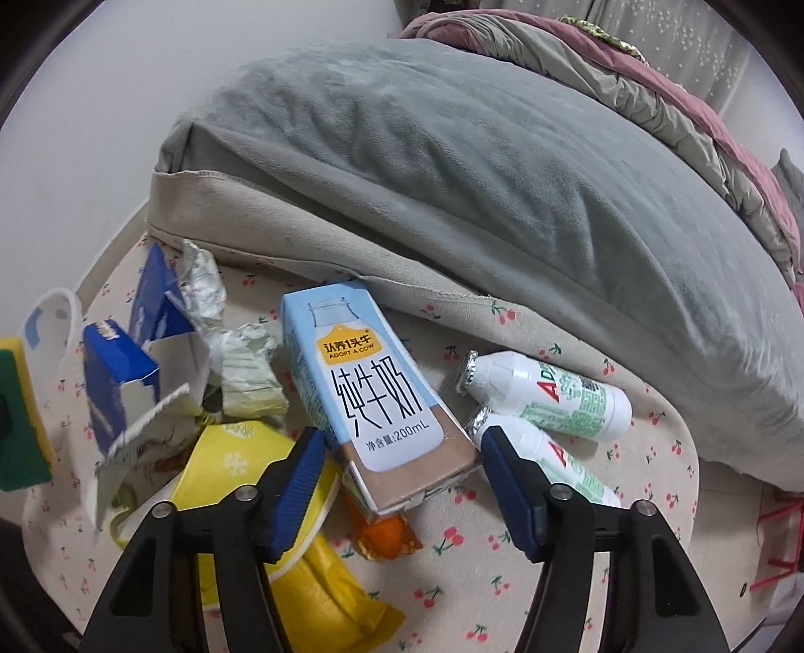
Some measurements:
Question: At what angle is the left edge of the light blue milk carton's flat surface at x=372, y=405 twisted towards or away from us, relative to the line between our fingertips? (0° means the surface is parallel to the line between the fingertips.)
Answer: 7° towards

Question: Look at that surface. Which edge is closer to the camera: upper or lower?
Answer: lower

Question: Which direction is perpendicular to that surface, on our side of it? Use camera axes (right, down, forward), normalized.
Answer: [0.12, -0.68, -0.72]

